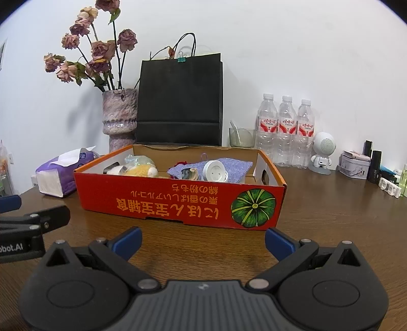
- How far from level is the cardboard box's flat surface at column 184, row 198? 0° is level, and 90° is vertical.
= 87 degrees.
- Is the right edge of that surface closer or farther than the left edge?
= Closer.
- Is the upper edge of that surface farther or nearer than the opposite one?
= Nearer.
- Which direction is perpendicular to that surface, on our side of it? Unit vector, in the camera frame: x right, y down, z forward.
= [-0.13, 0.33, -0.94]
